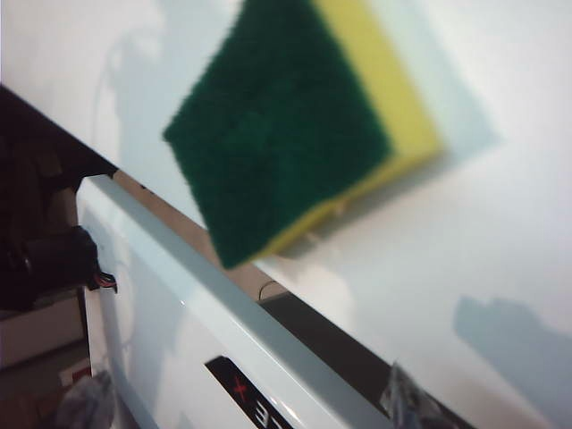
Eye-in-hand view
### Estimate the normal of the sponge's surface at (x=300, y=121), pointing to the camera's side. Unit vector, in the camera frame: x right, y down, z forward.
x=-0.76, y=0.25, z=-0.60

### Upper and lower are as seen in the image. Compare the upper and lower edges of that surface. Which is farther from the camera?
lower

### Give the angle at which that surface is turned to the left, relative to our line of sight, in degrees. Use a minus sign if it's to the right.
47

